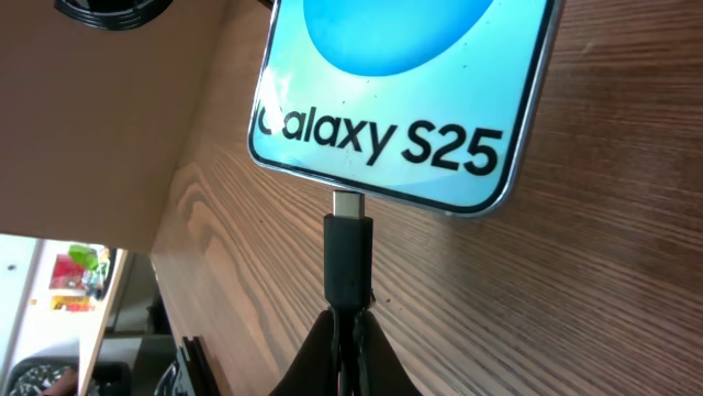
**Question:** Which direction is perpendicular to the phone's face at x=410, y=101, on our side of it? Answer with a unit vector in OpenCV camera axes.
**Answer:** (-0.52, -0.07, -0.85)

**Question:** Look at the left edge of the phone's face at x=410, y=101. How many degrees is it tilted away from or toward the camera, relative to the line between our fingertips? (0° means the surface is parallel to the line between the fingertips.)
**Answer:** away from the camera by 32 degrees

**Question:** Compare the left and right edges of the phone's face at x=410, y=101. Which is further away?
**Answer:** the left edge

